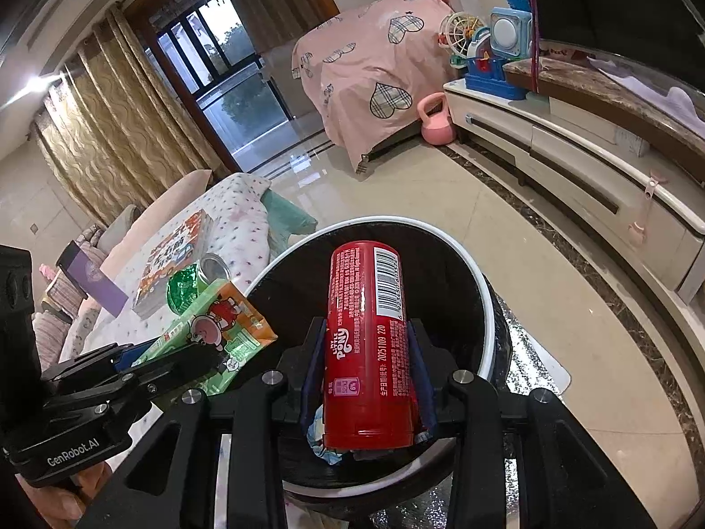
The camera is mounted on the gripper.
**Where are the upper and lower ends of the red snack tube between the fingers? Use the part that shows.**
(x=366, y=240) and (x=367, y=452)

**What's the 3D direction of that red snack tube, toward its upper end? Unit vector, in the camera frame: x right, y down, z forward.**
(0.02, -0.86, 0.52)

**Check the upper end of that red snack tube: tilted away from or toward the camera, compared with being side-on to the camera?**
Away from the camera.

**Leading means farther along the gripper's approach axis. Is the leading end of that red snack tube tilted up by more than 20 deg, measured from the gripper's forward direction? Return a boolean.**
True

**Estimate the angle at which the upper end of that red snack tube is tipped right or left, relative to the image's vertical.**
0 deg.

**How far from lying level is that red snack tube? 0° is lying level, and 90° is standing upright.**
10 deg.

